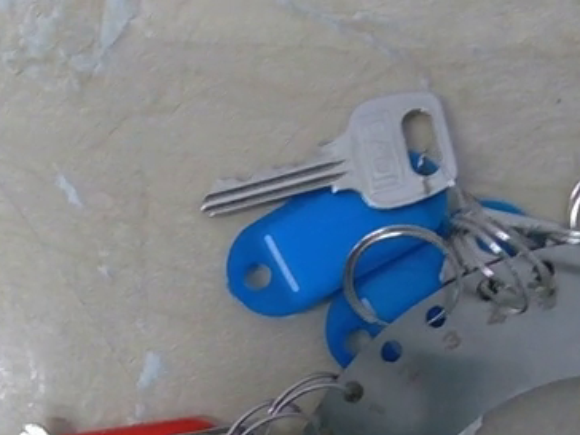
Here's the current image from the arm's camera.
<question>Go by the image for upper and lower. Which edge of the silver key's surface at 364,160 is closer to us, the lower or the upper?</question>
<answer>The lower edge.</answer>
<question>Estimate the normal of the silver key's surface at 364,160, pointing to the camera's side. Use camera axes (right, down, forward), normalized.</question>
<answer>(-0.10, -0.25, -0.96)</answer>
